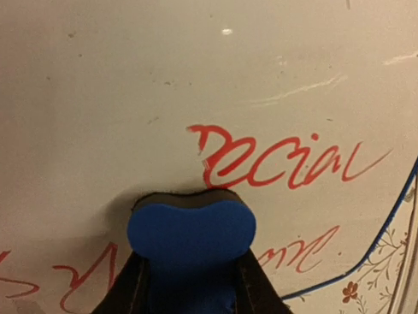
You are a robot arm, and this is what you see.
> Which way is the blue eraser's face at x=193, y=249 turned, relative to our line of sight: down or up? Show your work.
Normal (right, down, forward): x=0.14, y=0.17, z=-0.98
Result: down
